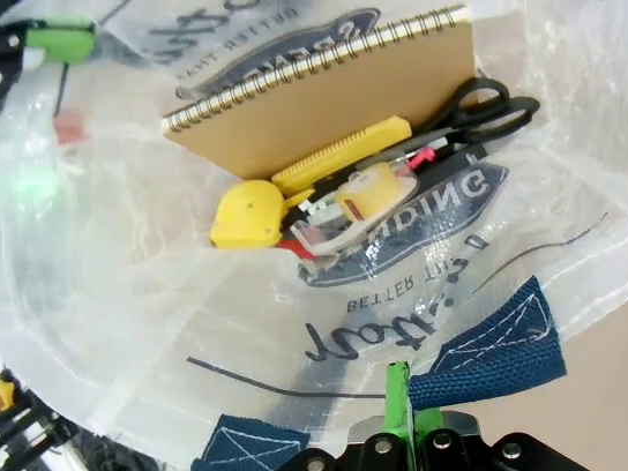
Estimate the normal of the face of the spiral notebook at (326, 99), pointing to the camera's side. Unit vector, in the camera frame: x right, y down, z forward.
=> x=0.22, y=0.91, z=-0.34
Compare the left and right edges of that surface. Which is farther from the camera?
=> the right edge
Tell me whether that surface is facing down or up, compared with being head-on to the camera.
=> down
